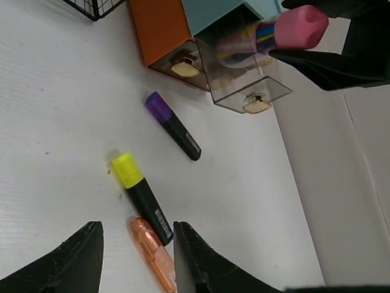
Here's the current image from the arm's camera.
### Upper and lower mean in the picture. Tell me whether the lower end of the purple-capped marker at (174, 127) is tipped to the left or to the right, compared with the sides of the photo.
To the right.

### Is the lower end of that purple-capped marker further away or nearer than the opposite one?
Further away.

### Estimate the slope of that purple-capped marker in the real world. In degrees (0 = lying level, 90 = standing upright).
1 degree.

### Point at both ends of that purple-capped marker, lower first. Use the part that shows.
(198, 158) and (149, 96)

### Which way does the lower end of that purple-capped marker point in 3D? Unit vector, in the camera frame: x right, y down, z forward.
[0.55, 0.71, 0.44]

